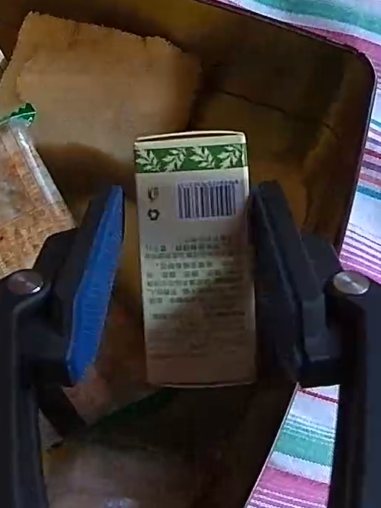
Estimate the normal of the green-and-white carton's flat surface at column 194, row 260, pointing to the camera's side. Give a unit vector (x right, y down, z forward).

x=-0.03, y=0.26, z=-0.96

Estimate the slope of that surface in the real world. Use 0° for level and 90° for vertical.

26 deg

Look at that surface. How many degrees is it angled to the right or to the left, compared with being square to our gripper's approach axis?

to the left by 3 deg

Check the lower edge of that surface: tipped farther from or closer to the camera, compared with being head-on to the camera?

farther from the camera

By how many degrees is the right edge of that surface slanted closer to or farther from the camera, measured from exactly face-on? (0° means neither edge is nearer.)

closer to the camera by 1 deg

